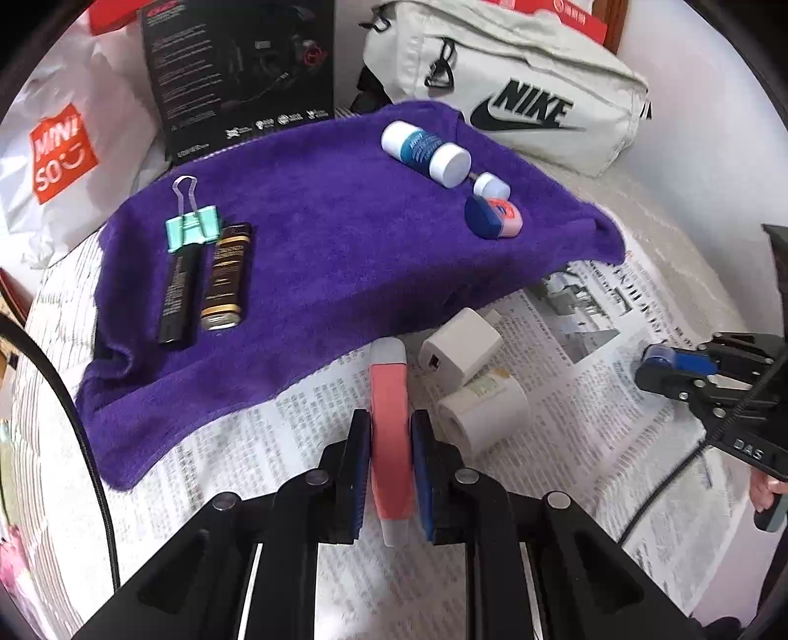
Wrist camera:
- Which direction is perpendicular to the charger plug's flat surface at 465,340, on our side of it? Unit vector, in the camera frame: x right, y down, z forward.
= x=0.05, y=-0.55, z=-0.84
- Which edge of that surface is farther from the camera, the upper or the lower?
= upper
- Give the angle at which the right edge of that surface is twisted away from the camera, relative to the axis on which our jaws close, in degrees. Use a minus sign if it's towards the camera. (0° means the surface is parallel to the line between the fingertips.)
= 1
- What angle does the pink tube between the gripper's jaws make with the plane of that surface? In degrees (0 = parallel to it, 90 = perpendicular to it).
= 4 degrees
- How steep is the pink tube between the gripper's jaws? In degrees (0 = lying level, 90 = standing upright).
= 5 degrees
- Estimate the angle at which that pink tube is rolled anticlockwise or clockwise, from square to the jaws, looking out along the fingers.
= 2 degrees anticlockwise
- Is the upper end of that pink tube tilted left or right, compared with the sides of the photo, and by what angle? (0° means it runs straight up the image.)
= 2 degrees left
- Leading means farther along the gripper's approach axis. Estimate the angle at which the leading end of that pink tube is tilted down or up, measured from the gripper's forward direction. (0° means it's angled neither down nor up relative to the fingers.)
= 50 degrees up
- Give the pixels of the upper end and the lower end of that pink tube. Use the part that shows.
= 388,337 and 394,546
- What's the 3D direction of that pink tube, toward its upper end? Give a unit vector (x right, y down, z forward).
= x=-0.03, y=-0.87, z=0.49
